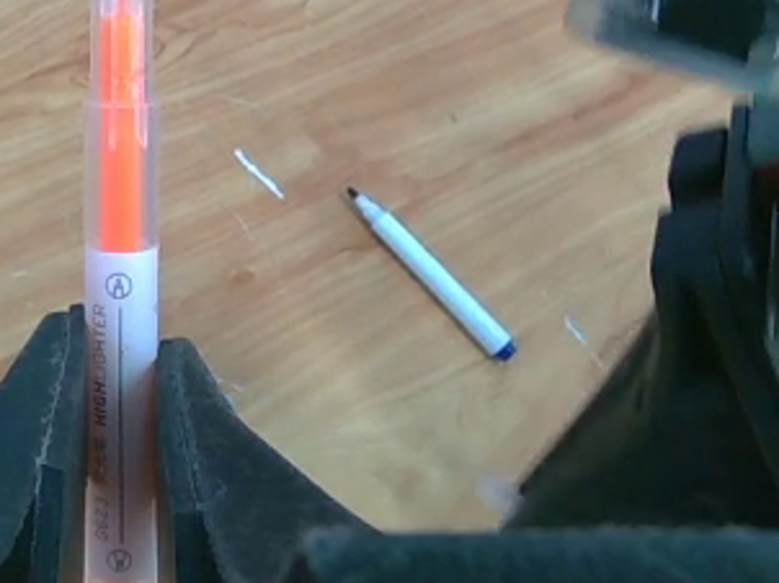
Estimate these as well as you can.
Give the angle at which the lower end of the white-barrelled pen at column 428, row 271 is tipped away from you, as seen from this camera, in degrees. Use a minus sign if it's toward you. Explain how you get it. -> Ends: lower column 510, row 356; upper column 349, row 189
Axis, upper to lower (right, down, forward): [0.68, 0.74, 0.01]
Result: 1
